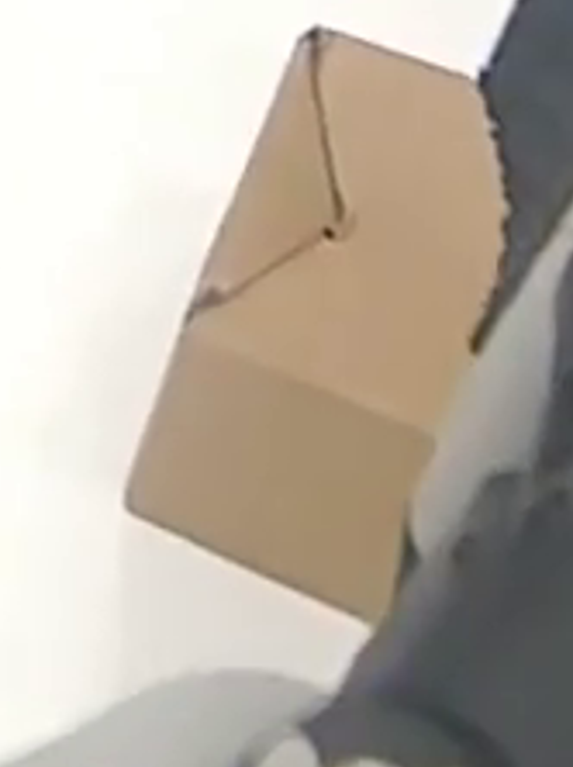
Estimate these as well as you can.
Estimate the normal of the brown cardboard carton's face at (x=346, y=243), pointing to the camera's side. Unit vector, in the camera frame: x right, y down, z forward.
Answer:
(0.13, -0.45, -0.88)
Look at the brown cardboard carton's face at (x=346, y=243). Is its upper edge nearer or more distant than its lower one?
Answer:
more distant
